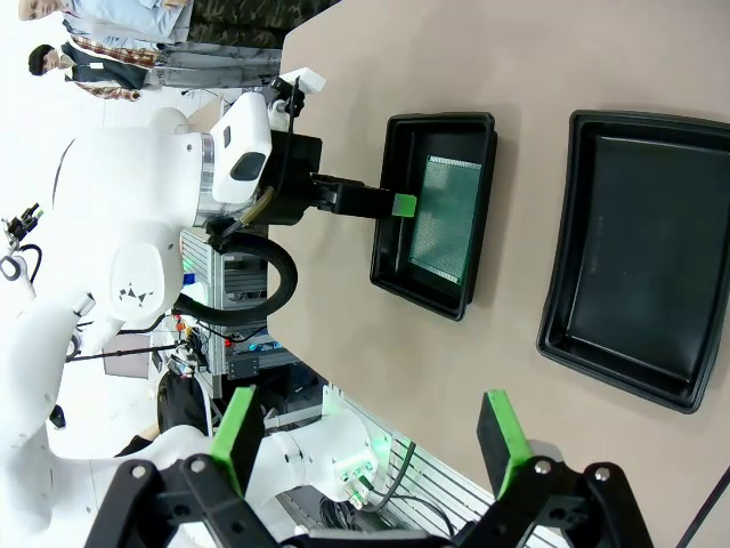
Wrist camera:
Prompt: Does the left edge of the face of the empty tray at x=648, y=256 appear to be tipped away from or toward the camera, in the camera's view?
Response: Away

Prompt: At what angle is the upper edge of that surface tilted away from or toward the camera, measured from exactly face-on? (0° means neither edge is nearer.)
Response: 0 degrees

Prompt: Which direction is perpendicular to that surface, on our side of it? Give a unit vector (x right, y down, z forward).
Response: [-0.79, 0.05, -0.61]

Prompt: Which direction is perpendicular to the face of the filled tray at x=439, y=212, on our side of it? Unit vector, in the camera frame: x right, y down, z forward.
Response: [-0.80, 0.06, -0.60]

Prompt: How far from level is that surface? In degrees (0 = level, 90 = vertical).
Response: 0 degrees

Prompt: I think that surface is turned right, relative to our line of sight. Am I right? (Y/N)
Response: N

